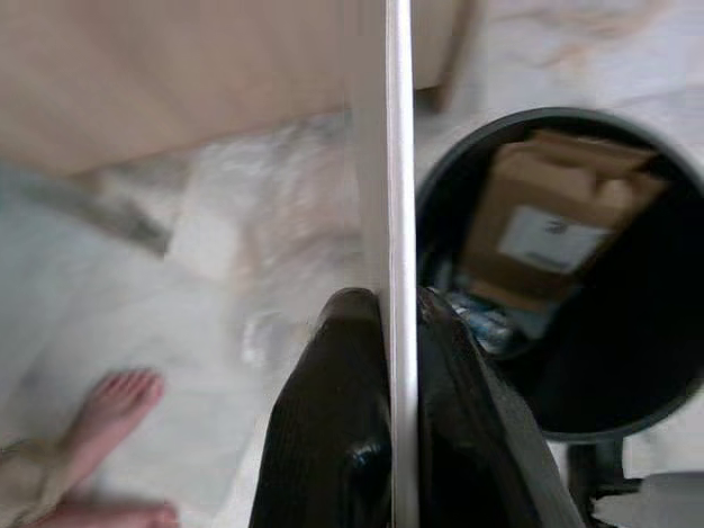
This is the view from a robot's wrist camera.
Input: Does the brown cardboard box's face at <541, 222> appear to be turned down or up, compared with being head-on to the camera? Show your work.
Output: Normal (right, down, forward): x=-0.43, y=0.78, z=-0.46
Result: down
